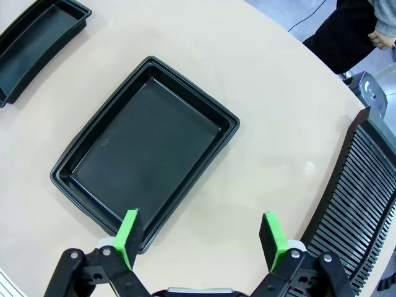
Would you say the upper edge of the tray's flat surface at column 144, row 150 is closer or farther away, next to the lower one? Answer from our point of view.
Farther away
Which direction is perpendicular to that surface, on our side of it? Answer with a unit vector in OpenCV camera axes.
(0.15, -0.17, -0.97)
